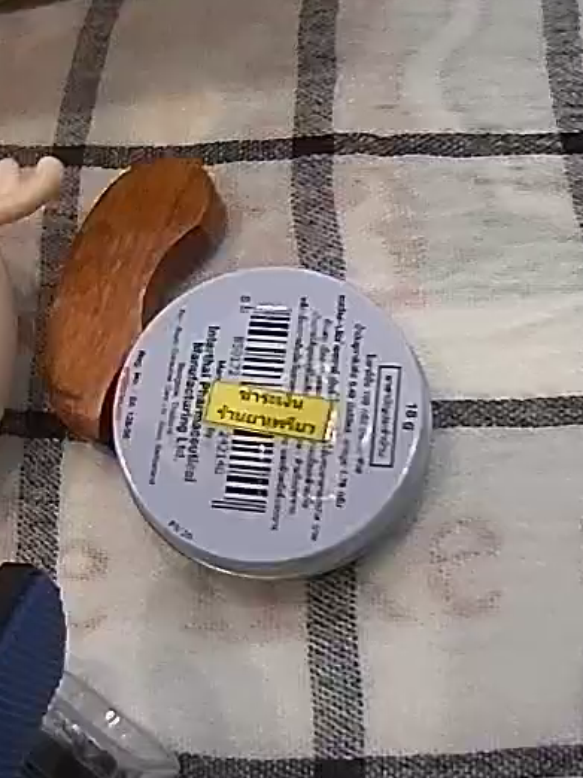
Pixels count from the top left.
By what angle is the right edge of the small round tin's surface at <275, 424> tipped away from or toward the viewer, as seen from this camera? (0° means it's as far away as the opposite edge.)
toward by 8°

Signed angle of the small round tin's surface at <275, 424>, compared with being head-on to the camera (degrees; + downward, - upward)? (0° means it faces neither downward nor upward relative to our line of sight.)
-16

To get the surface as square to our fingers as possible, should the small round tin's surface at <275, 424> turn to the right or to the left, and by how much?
turn it right by 5°

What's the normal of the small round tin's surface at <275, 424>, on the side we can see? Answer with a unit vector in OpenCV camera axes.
x=-0.11, y=-0.32, z=-0.94

